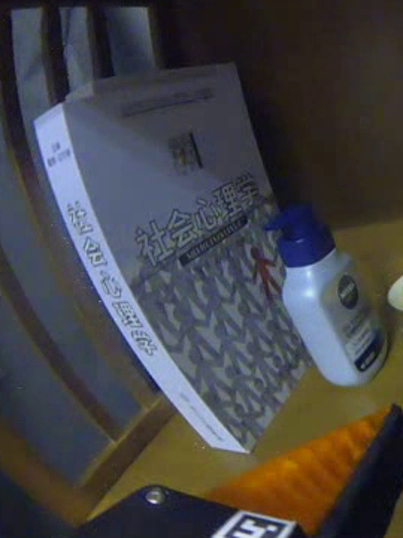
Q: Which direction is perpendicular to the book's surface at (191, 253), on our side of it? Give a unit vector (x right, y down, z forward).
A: x=0.69, y=-0.12, z=-0.71
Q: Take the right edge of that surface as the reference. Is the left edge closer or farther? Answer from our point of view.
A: Closer.
